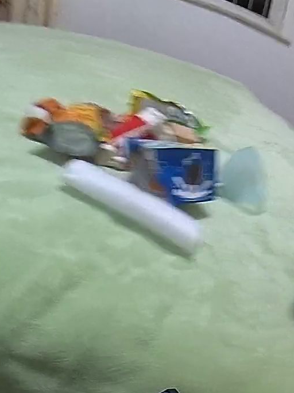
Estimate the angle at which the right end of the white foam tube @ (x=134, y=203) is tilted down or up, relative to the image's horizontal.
29 degrees down.
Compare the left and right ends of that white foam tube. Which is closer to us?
Right.
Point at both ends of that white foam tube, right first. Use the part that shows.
(x=201, y=243) and (x=64, y=167)
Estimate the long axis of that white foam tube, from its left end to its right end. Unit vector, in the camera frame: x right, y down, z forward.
x=0.87, y=0.46, z=-0.15
